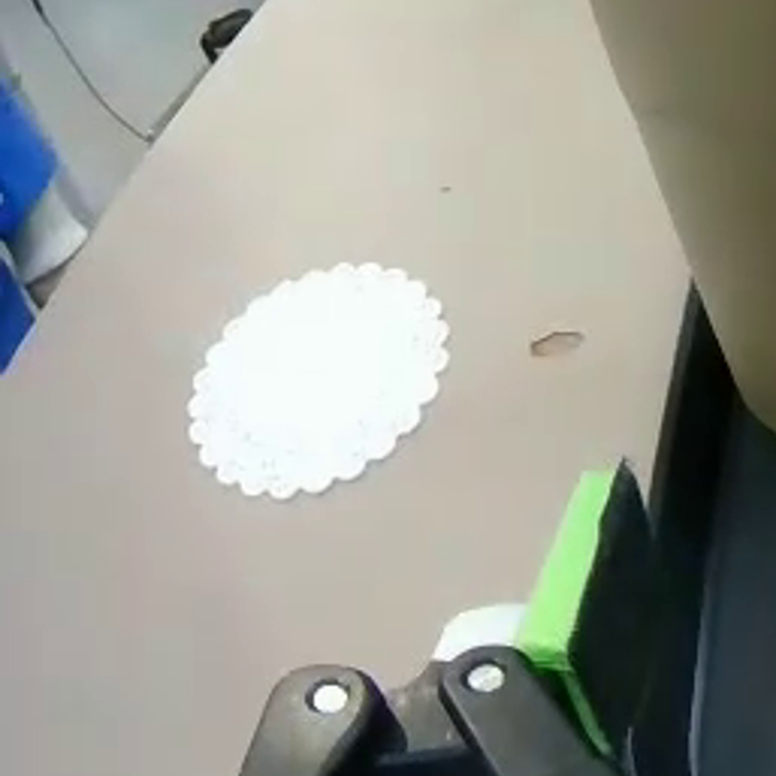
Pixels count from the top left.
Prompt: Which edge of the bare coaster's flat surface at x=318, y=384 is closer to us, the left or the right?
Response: the right edge

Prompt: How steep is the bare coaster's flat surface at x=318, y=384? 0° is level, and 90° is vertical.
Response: 1°

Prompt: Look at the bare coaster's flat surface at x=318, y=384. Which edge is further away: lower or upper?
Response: the upper edge

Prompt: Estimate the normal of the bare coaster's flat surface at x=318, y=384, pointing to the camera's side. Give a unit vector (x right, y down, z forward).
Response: [-0.39, -0.63, -0.67]

